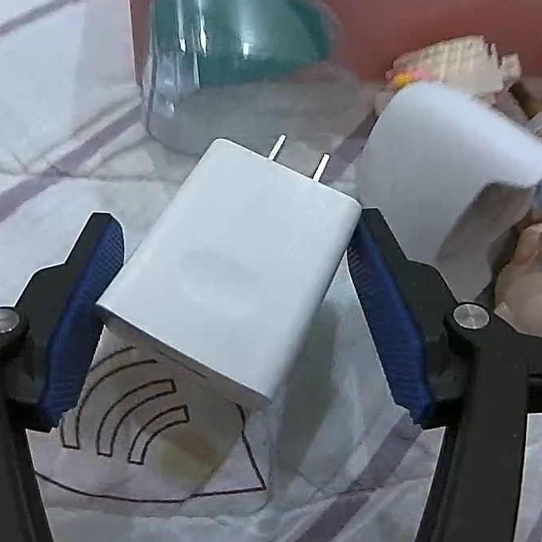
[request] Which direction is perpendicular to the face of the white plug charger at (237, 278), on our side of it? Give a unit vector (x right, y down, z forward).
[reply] x=0.17, y=-0.33, z=-0.93
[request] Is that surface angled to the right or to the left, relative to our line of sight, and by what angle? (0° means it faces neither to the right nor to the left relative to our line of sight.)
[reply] right by 7 degrees
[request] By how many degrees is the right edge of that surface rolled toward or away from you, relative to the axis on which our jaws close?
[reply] away by 5 degrees
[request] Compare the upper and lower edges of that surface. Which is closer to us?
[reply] lower
